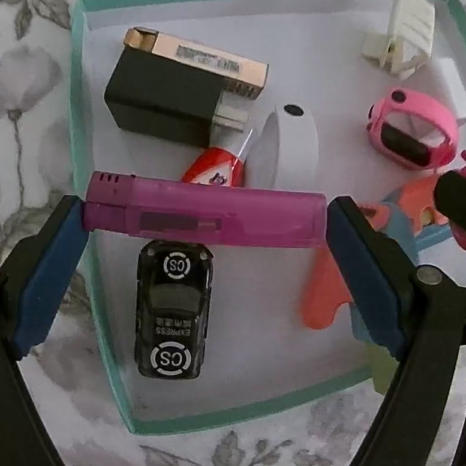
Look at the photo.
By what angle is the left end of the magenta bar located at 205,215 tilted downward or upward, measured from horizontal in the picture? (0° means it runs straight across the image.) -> up by 6°
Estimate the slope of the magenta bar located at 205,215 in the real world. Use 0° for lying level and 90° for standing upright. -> 4°
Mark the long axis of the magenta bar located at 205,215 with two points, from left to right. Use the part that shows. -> 85,199 and 326,223
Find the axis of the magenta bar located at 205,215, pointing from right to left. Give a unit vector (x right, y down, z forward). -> [-0.99, -0.09, -0.11]
